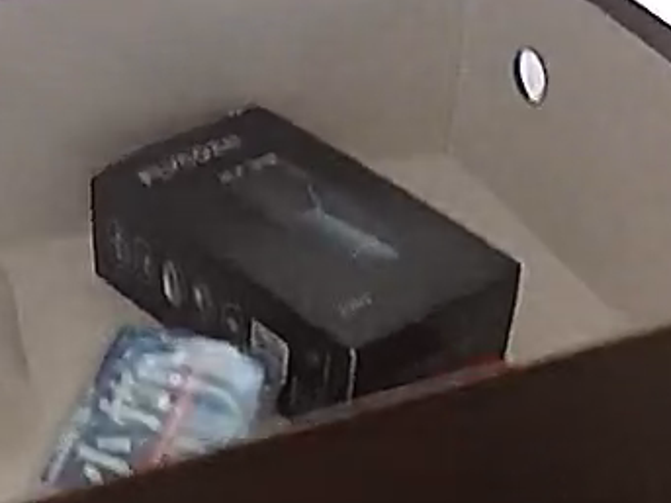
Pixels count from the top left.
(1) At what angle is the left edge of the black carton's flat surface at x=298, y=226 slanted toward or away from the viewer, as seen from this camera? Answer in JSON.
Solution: {"direction": "toward", "degrees": 8}
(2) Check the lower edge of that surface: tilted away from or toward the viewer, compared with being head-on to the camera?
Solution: toward
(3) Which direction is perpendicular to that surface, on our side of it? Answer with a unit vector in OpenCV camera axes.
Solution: (0.09, -0.81, -0.58)
